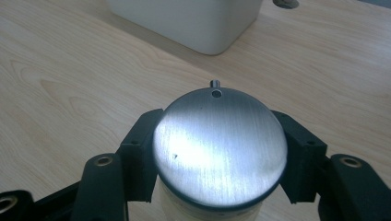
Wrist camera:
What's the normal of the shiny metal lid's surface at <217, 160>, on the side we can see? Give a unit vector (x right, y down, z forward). (-0.03, -0.61, -0.79)
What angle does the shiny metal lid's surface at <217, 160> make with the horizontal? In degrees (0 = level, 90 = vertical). 3 deg
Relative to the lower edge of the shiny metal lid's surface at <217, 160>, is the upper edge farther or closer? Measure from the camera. farther
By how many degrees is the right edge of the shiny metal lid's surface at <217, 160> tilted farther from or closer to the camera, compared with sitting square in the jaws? 2 deg closer to the camera
